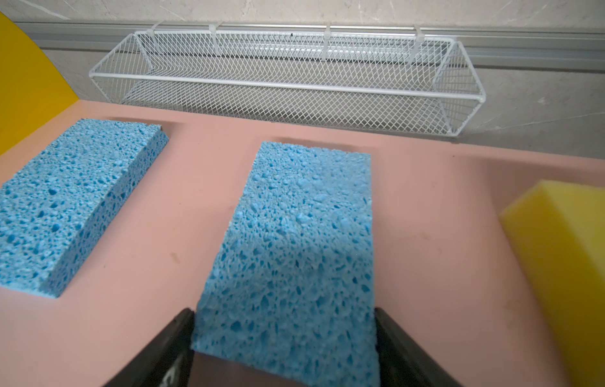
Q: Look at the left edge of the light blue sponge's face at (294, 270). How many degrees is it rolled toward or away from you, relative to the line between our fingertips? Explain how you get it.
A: Normal (right, down, forward): [0.02, -0.64, -0.77]
Line between the fingertips: [0.99, 0.00, 0.10]
Result: 3 degrees away
